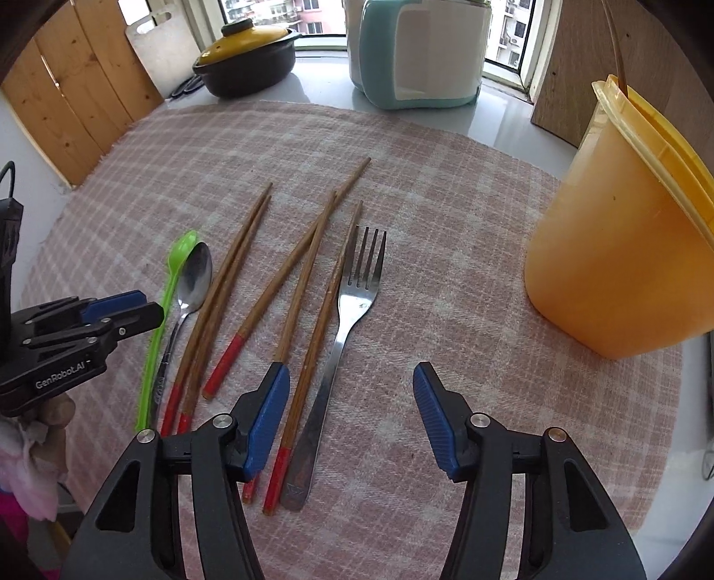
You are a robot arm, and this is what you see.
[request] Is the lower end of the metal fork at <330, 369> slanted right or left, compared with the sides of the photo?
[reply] Left
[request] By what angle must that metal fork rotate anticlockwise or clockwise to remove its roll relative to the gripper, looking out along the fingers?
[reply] Turn it 20 deg anticlockwise
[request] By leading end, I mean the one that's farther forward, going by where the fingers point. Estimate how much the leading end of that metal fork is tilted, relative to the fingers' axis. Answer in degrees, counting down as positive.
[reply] -54
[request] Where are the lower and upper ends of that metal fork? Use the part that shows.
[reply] <287, 508> and <374, 228>
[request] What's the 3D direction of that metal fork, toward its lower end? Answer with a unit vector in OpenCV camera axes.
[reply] (-0.27, 0.89, -0.37)
